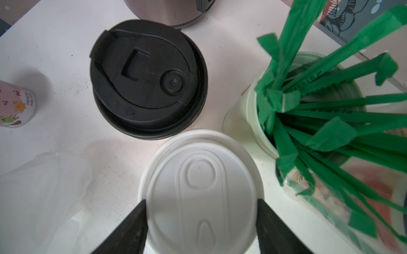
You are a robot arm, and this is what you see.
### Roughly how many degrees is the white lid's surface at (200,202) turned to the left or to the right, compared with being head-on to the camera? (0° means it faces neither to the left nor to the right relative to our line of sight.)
0°

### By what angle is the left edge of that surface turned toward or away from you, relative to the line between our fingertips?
Toward me by 1°

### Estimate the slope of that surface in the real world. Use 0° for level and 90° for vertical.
2°

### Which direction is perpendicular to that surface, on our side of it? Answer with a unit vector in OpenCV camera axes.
(0.03, -0.13, -0.99)

